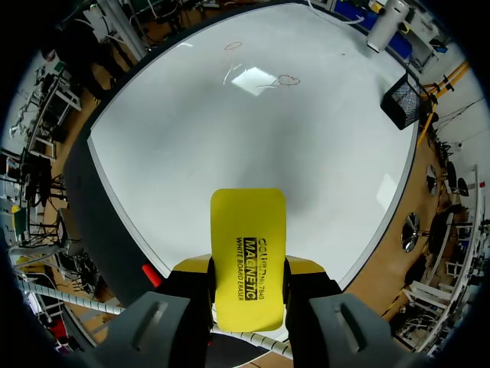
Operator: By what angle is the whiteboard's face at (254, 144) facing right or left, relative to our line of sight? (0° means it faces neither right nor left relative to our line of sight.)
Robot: 0°
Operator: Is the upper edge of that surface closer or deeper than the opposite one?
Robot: deeper
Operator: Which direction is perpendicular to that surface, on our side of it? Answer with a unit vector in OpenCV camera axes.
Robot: [-0.06, -0.16, -0.99]
